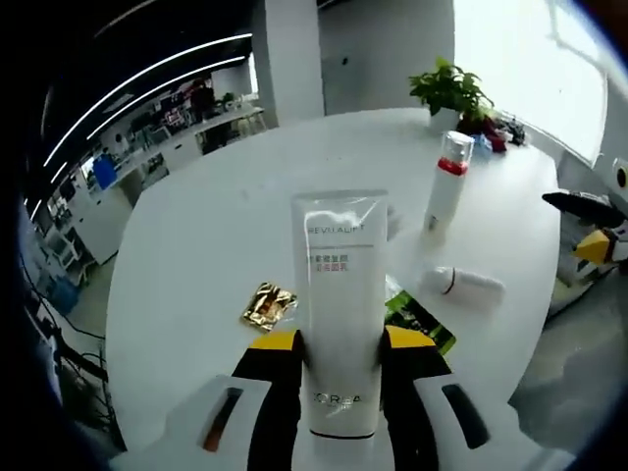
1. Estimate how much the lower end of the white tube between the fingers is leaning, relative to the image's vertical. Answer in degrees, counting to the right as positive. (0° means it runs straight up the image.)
1
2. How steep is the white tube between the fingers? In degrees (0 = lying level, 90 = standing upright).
41°
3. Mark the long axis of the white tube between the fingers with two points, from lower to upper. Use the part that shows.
(341, 438) and (338, 191)
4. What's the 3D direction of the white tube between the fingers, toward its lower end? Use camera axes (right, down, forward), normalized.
x=0.01, y=1.00, z=-0.10
